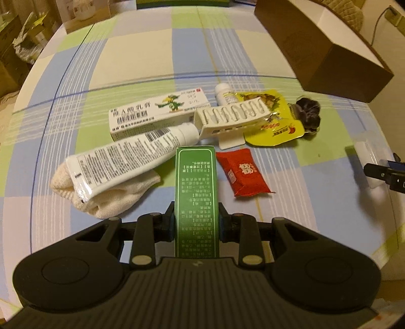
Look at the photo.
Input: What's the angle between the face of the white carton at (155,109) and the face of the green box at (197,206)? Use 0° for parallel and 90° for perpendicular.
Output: 7 degrees
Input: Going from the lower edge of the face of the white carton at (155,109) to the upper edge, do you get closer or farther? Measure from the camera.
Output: farther
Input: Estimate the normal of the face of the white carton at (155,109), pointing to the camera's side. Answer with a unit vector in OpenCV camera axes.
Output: x=0.10, y=-0.40, z=-0.91
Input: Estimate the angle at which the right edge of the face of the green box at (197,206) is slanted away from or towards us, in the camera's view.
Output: 1 degree towards us
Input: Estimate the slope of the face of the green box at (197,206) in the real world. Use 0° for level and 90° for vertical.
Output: 6 degrees
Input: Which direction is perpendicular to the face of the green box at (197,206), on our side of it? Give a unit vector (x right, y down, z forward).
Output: x=0.00, y=-0.32, z=-0.95
